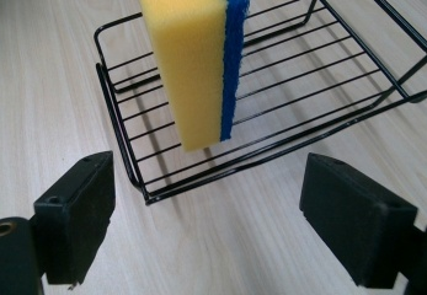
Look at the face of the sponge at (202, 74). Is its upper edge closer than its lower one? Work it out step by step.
Normal (right, down, forward): [0.26, 0.89, -0.36]
Result: yes
